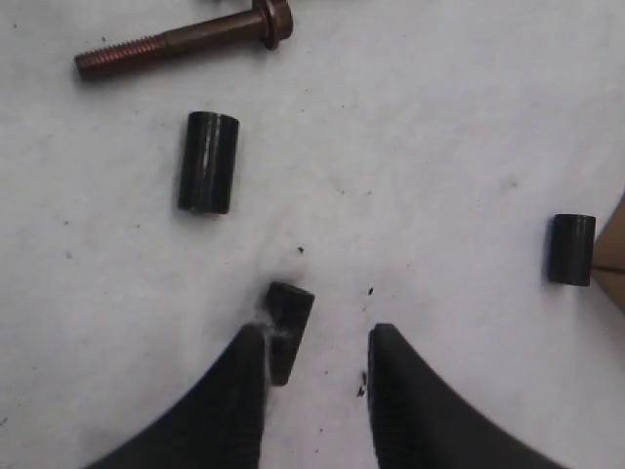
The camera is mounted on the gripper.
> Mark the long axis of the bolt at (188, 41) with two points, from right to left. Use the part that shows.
(292, 16) and (76, 67)
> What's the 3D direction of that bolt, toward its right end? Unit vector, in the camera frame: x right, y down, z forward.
x=0.88, y=-0.36, z=0.30
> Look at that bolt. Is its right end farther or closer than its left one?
farther
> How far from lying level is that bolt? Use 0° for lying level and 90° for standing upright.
1 degree
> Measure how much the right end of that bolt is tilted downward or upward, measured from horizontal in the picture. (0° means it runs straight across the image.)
13 degrees upward
